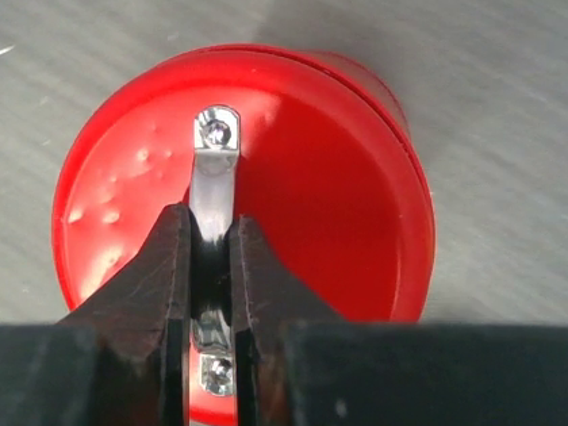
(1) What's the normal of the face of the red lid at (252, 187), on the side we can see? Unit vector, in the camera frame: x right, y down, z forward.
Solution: [-0.07, 0.23, -0.97]
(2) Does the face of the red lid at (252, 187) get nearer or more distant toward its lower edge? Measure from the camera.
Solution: more distant
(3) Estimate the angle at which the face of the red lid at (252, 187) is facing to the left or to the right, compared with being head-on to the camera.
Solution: to the left by 7°
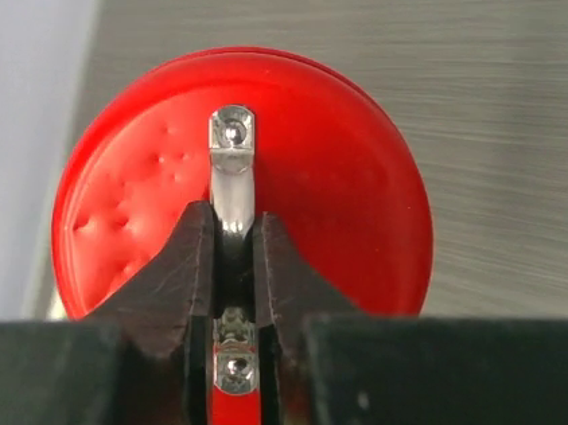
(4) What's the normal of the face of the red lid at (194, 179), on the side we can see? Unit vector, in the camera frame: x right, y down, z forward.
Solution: [0.02, 0.19, -0.98]
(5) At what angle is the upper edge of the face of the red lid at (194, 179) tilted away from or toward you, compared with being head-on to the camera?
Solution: toward me by 8°
